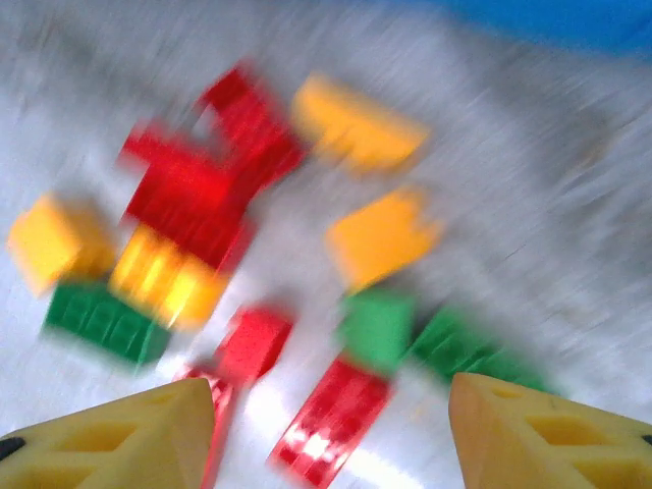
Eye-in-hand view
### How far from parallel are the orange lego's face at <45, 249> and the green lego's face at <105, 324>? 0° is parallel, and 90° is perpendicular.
2°

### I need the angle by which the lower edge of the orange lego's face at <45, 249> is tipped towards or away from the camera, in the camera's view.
Towards the camera by 5°

